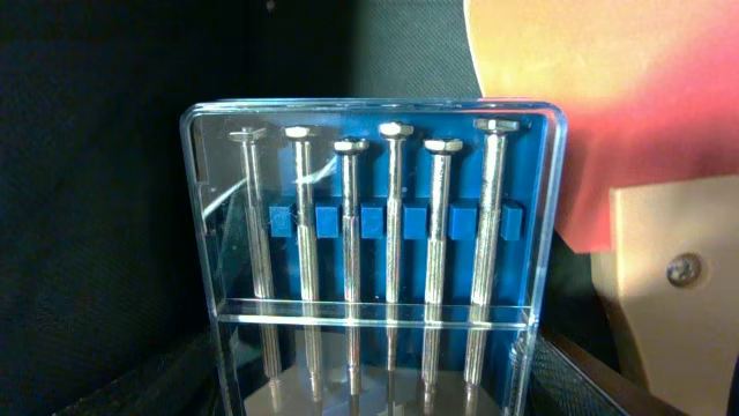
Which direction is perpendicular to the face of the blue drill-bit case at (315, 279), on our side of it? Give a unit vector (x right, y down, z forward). (-0.03, 0.27, -0.96)
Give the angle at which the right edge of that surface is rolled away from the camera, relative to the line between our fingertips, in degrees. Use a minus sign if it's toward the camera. -2
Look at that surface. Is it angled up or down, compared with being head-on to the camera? down
